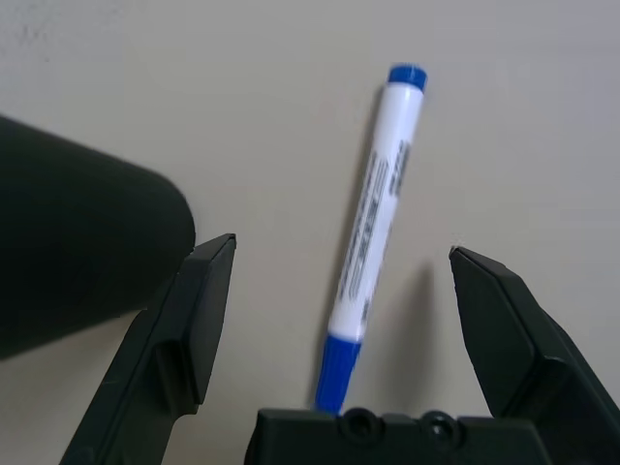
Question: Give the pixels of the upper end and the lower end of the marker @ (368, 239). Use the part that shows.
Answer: (409, 64) and (327, 411)

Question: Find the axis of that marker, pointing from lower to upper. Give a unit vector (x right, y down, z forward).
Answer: (0.22, -0.97, -0.06)

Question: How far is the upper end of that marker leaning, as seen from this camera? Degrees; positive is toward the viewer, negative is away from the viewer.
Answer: 3

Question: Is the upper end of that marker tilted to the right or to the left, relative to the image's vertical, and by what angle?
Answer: to the right by 13°

